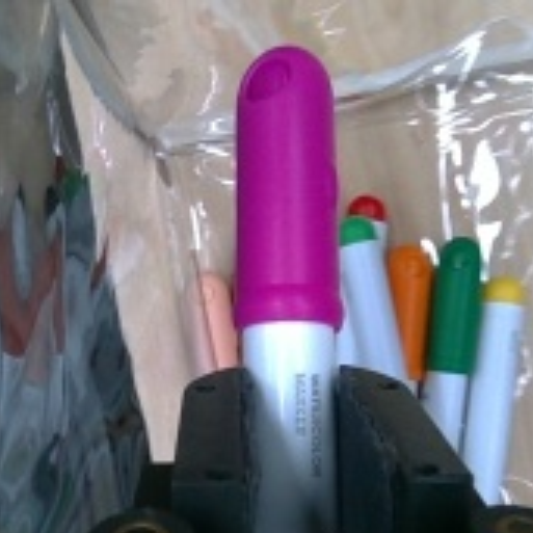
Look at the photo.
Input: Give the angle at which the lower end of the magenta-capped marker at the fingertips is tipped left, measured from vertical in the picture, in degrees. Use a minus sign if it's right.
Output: -1
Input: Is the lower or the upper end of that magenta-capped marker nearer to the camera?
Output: lower
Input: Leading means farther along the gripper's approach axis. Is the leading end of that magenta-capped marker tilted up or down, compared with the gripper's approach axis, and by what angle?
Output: up by 64 degrees
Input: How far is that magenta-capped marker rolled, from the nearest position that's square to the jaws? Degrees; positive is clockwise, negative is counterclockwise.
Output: -1
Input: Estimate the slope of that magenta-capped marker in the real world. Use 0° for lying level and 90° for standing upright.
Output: 9 degrees
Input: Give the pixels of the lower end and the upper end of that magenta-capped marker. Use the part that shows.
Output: x=290, y=327 and x=285, y=47
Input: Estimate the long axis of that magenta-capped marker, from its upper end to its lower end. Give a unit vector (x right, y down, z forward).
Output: [0.02, 0.96, -0.29]
